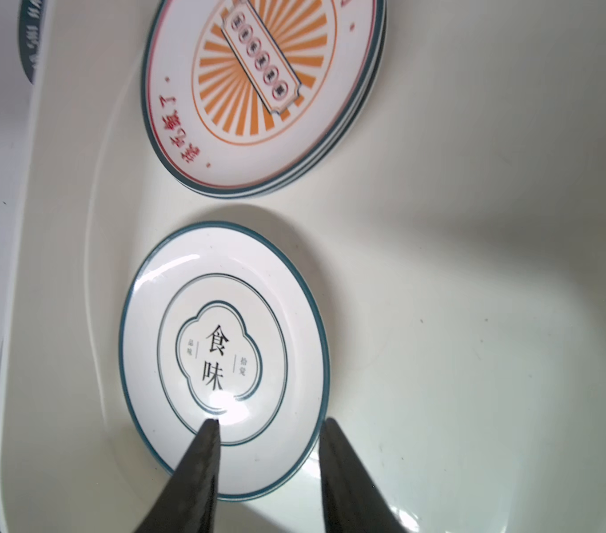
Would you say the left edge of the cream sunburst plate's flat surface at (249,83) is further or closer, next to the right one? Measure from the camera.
Further
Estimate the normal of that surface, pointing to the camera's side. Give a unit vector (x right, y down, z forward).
(-0.33, -0.03, -0.94)
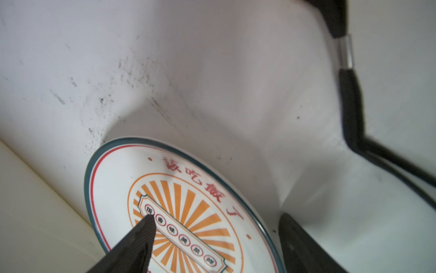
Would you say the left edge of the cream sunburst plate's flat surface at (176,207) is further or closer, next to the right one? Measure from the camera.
Further
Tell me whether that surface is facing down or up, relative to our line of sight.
Down
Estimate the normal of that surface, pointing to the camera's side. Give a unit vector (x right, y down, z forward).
(-0.32, 0.31, -0.90)
